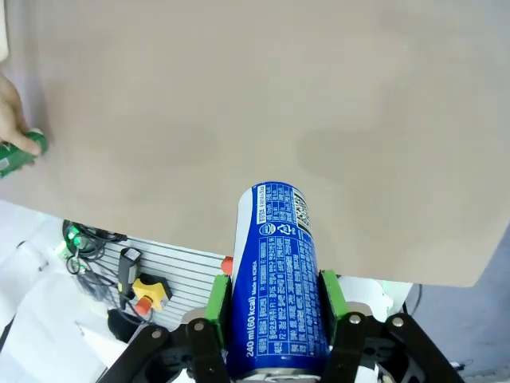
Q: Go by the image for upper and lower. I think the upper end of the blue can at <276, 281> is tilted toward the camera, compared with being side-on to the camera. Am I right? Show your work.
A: Ends: upper <271, 182>; lower <280, 379>
Axis, lower to upper (right, down, forward): x=0.02, y=-0.52, z=0.85
Result: nope
